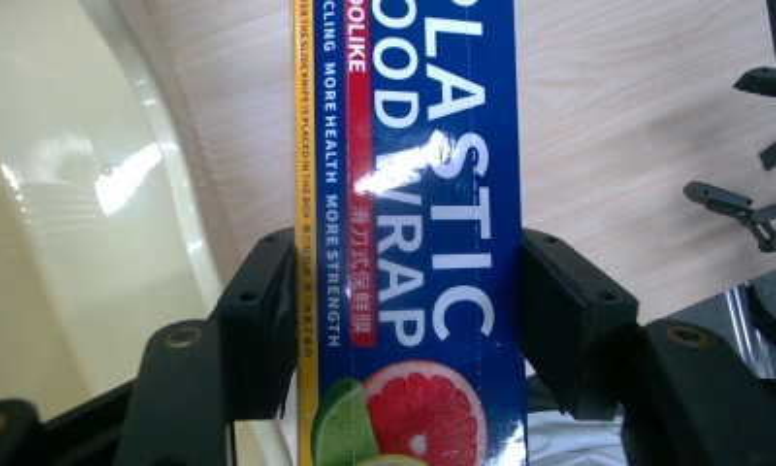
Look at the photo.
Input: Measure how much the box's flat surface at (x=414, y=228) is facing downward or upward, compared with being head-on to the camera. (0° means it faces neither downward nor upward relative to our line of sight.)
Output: 8 degrees upward
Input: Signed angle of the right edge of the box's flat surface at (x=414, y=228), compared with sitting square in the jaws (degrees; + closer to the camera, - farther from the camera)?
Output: -7
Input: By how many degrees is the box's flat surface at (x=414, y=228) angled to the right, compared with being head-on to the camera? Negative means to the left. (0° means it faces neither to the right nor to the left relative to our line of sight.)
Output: 14
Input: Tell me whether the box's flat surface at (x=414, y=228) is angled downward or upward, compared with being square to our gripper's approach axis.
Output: Upward
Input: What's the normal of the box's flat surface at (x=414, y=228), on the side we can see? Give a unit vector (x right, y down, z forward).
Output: [0.18, -0.12, -0.98]
